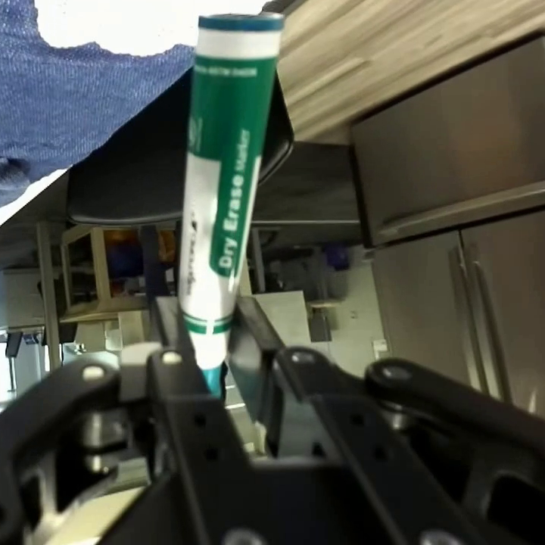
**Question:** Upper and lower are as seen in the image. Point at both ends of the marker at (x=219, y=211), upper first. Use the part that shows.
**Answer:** (x=241, y=12) and (x=200, y=392)

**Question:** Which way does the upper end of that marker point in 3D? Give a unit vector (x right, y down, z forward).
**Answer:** [0.14, -0.84, -0.52]

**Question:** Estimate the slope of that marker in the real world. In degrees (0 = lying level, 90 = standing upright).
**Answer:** 50 degrees

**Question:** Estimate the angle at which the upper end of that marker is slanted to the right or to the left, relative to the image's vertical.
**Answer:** to the right by 6 degrees

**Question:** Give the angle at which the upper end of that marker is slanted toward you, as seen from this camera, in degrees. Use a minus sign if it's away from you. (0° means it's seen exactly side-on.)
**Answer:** 29

